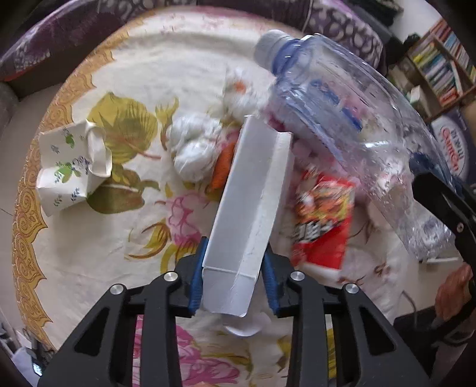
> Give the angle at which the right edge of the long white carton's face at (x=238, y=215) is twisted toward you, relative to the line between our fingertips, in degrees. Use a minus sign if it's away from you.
-20
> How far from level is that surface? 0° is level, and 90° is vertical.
11°
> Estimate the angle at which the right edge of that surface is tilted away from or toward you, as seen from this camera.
22° away
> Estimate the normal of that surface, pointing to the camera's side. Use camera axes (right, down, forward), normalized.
[0.38, -0.19, -0.91]
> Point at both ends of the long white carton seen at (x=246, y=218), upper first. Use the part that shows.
(x=272, y=120) and (x=217, y=313)
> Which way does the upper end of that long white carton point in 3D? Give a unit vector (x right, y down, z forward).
[0.28, -0.91, 0.31]
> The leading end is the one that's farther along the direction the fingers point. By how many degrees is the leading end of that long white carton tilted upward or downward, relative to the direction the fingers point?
58° up
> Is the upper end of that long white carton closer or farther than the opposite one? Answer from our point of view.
Farther
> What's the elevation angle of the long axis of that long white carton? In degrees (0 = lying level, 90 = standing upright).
3°
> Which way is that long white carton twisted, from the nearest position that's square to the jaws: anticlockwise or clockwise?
Clockwise
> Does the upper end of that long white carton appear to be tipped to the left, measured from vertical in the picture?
No
